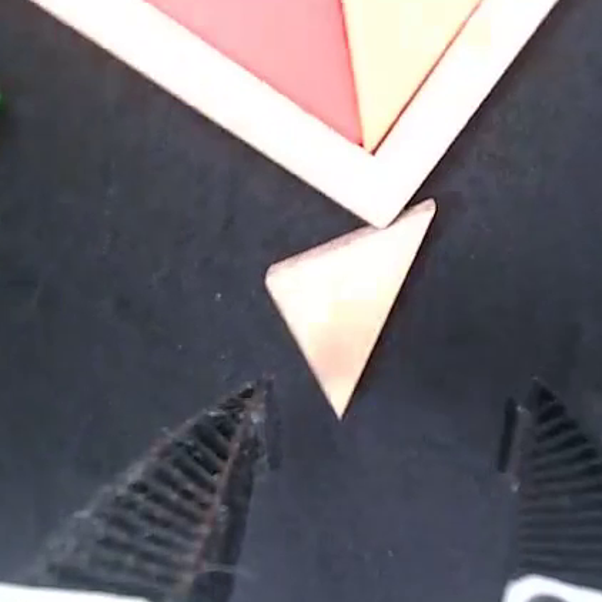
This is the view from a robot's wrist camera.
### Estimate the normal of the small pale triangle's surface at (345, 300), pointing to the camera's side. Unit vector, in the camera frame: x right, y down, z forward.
(-0.11, 0.44, -0.89)

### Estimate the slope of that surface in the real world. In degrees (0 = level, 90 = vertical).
3 deg

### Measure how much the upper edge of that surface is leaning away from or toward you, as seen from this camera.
toward by 26 deg

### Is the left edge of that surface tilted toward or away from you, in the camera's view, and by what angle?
away by 3 deg

